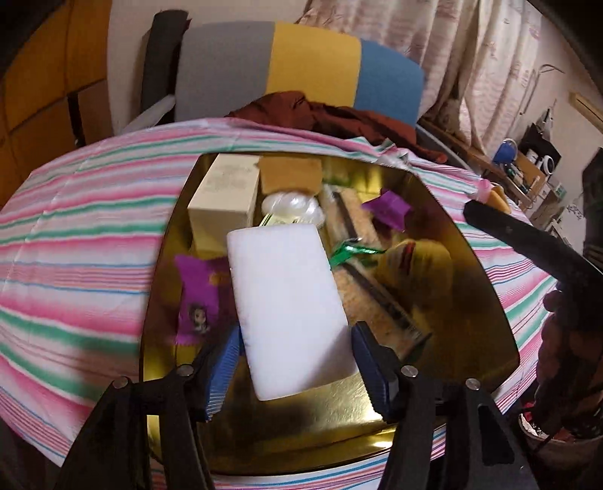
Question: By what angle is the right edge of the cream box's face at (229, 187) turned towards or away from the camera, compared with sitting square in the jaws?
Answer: 8 degrees away from the camera

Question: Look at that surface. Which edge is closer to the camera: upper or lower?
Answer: the lower edge

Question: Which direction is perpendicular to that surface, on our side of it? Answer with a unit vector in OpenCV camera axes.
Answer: (0.18, -0.66, -0.73)

